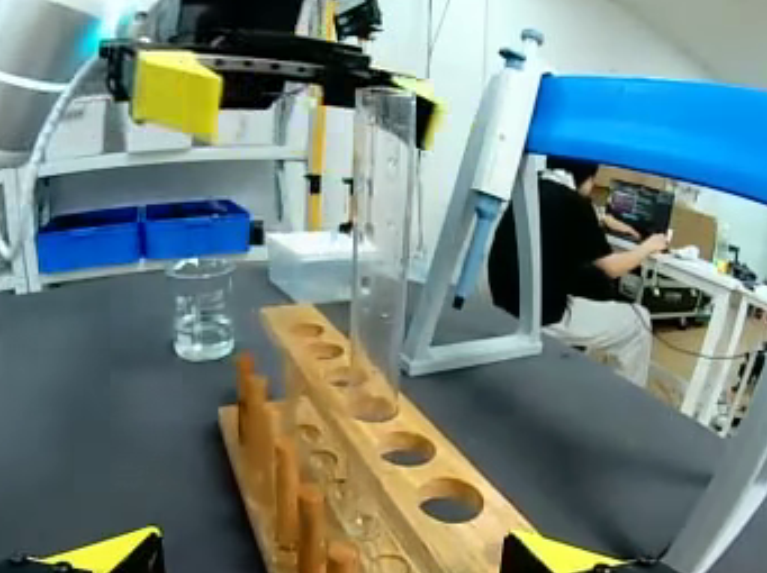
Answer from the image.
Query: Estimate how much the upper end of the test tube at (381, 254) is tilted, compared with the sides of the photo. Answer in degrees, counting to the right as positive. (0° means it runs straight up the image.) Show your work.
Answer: Ends: upper (384, 88); lower (374, 421)
Result: 2
